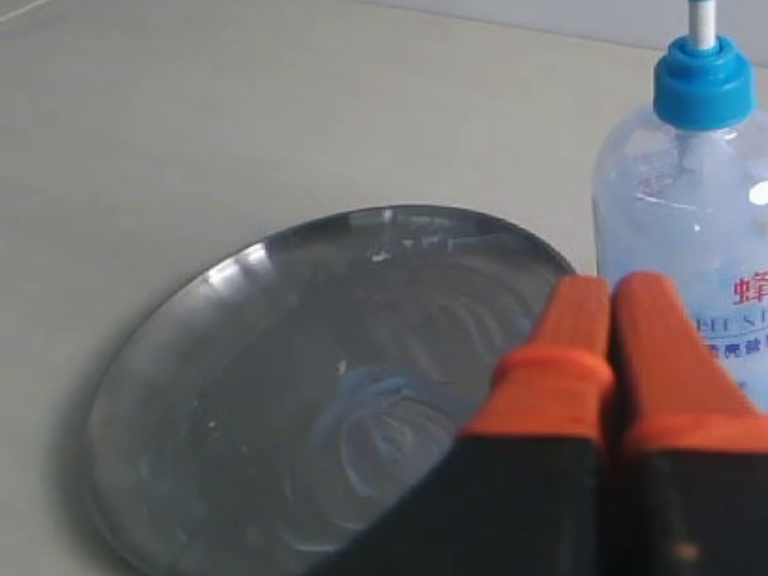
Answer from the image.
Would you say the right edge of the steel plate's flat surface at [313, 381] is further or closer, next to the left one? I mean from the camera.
closer
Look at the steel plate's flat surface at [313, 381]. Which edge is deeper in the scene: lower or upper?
upper
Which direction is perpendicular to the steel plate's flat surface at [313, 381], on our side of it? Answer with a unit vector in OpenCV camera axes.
(-0.19, -0.72, -0.67)
